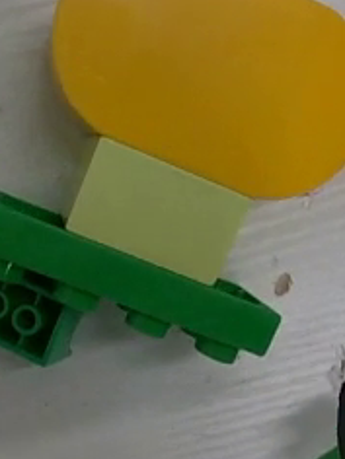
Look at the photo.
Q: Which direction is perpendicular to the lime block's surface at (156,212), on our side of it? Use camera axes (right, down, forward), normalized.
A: [0.17, 0.12, -0.98]
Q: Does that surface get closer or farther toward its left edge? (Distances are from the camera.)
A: closer
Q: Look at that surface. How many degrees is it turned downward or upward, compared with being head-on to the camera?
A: downward by 6 deg
